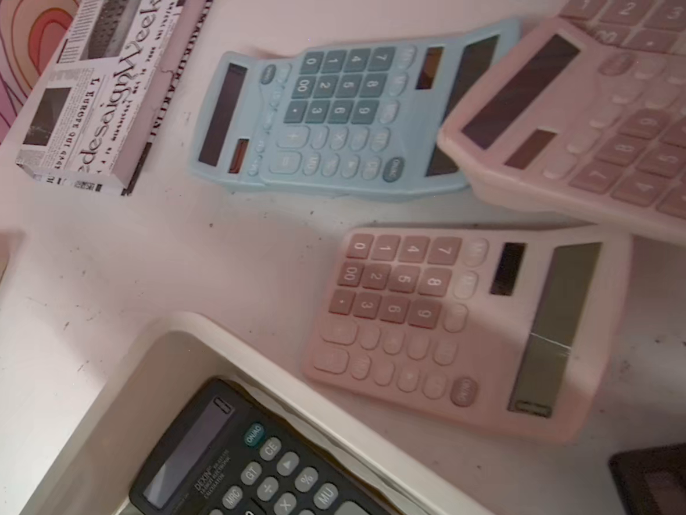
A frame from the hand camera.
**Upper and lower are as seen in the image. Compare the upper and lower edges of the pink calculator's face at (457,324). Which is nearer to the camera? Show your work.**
Normal (right, down, forward): x=-0.19, y=-0.43, z=-0.88
Result: Lower.

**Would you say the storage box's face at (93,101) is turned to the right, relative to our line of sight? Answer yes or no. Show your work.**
Normal (right, down, forward): x=-0.08, y=-0.41, z=-0.91
Result: No.

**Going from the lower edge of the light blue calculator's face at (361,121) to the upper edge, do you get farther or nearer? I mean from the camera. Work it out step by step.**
Normal (right, down, forward): x=-0.02, y=-0.39, z=-0.92
Result: Farther.

